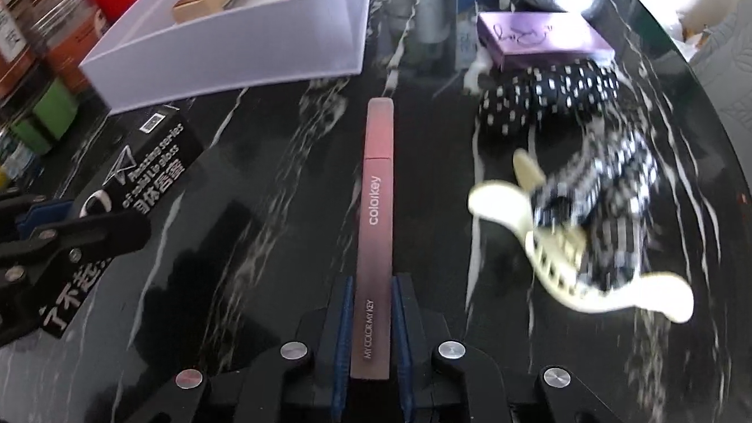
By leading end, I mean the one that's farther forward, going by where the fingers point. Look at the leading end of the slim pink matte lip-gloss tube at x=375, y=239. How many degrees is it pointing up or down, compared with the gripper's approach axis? 44° up
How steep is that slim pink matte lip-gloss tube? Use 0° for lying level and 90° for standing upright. 1°
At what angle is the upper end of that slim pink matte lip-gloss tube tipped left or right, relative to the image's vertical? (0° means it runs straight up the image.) 3° right
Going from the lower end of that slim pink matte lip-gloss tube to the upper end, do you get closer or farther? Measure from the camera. farther
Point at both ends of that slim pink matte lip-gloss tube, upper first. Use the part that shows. x=381, y=98 and x=368, y=379
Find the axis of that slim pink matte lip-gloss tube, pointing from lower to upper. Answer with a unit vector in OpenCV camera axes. (0.04, -0.88, 0.47)
